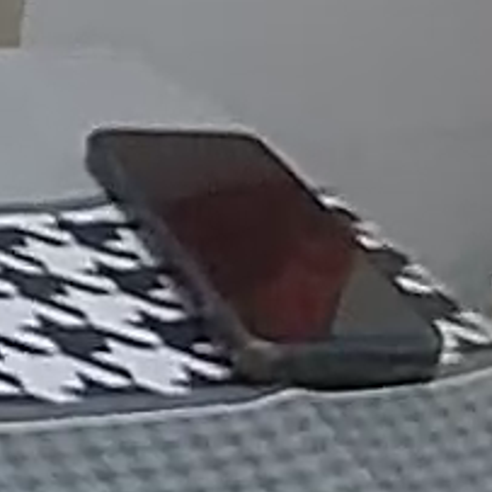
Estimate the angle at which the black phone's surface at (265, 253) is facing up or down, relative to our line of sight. up by 66°
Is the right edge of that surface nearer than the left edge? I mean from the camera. no
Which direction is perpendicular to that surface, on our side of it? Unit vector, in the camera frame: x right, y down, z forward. (0.20, -0.90, -0.40)
